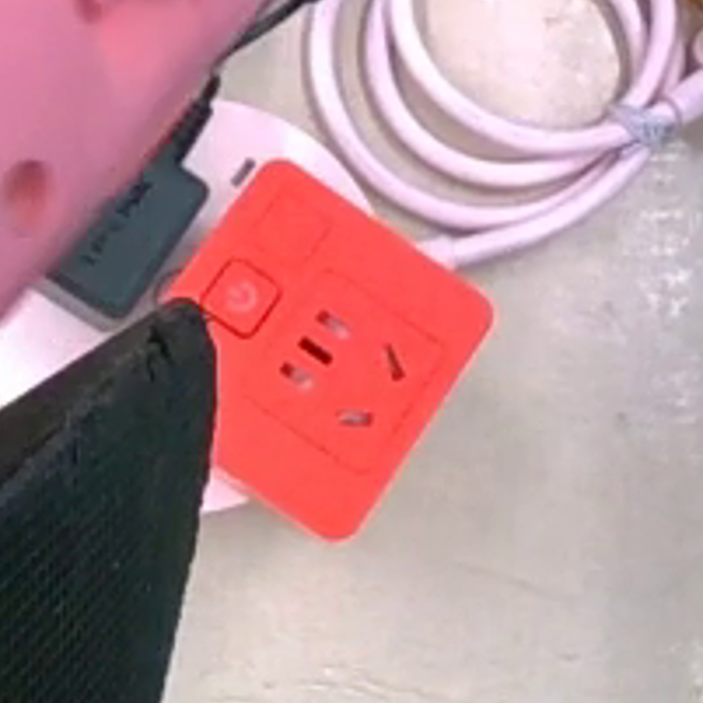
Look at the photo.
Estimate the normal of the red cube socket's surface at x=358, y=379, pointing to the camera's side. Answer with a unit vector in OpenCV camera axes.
x=0.10, y=-0.09, z=-0.99
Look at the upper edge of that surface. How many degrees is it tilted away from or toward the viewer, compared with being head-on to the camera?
Away by 4°
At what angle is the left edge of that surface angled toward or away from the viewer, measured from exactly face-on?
Toward by 6°
